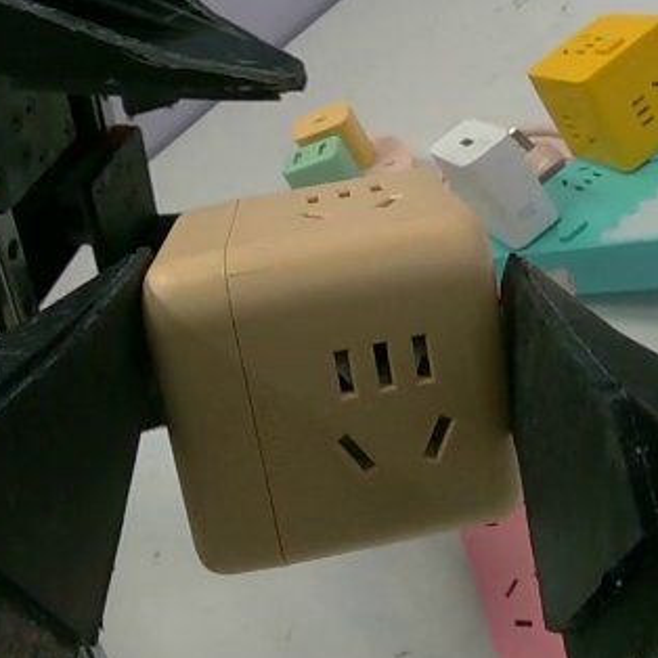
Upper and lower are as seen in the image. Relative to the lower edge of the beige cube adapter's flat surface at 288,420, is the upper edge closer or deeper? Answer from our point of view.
closer
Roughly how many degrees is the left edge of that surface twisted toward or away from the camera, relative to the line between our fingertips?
toward the camera by 4 deg
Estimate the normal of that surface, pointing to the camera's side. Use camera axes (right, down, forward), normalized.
x=0.03, y=0.32, z=-0.95
